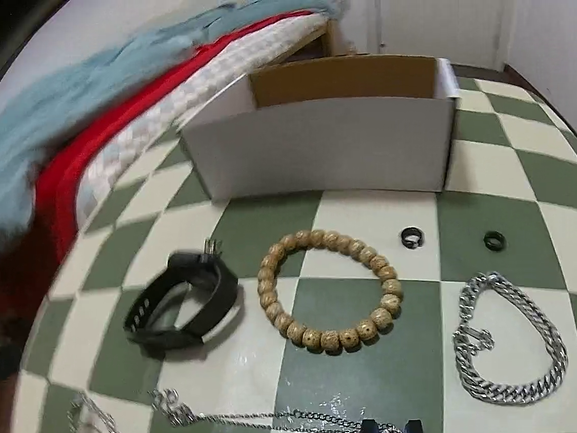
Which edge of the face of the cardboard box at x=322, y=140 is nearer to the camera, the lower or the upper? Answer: The upper edge
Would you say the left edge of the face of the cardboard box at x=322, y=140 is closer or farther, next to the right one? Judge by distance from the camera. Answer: Farther
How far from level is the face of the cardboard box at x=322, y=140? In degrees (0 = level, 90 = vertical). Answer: 90 degrees
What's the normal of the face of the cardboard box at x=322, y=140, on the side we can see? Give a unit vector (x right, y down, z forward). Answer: (-0.24, 0.68, -0.69)
